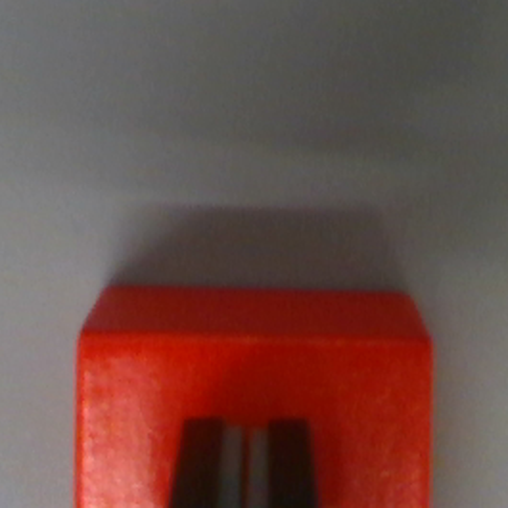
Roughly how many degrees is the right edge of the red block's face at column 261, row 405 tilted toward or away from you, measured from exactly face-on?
0 degrees
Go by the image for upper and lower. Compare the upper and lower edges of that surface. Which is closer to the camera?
the upper edge
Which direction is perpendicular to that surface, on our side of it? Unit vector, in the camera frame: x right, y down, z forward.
x=-0.01, y=0.23, z=-0.97
